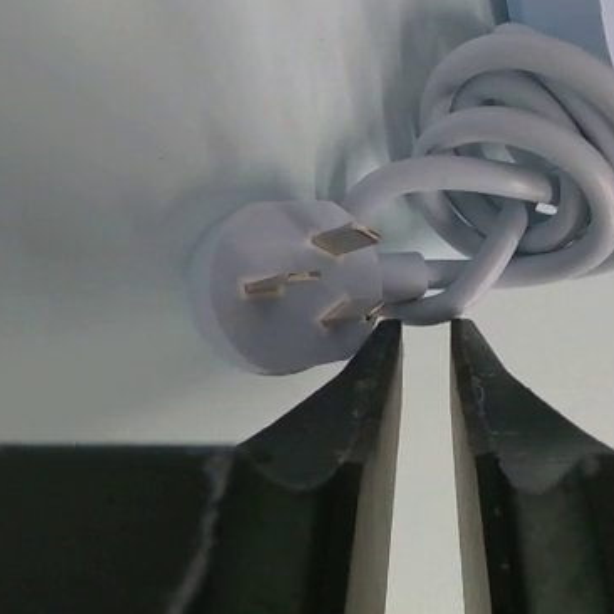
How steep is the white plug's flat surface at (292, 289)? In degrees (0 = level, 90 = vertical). 22 degrees
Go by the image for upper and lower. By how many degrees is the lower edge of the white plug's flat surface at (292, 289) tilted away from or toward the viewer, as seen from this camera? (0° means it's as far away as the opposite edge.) 3 degrees away from the viewer
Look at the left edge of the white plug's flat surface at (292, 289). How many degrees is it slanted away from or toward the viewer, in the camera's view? 11 degrees toward the viewer
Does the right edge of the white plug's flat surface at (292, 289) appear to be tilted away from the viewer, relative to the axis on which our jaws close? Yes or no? Yes
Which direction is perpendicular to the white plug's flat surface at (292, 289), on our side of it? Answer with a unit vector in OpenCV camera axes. x=0.21, y=0.07, z=-0.97
